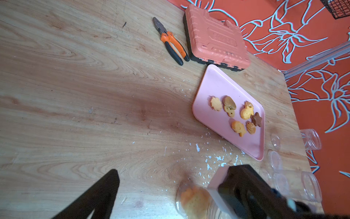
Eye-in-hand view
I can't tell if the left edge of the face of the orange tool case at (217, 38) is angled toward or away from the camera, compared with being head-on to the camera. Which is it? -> Toward
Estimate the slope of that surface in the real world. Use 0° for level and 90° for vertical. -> 1 degree
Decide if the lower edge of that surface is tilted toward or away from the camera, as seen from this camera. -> Toward
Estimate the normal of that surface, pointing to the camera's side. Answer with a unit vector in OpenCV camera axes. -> (0.41, -0.28, -0.86)
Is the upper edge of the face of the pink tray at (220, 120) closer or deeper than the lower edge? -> Deeper
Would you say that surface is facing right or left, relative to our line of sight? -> Right
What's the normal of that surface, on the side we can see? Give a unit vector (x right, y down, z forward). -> (0.42, -0.29, -0.86)
